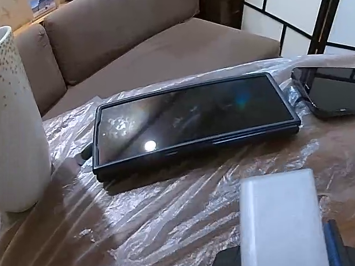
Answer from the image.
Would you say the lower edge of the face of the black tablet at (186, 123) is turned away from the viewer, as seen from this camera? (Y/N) N
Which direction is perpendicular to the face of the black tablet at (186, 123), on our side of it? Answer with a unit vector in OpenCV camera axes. x=-0.13, y=-0.68, z=-0.72
